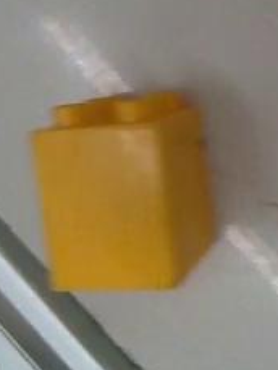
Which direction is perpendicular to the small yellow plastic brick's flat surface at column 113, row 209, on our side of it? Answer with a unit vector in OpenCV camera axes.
[-0.34, 0.22, -0.92]
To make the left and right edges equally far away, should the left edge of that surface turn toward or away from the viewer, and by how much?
Turn it toward the viewer by 22 deg
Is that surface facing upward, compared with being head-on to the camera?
No
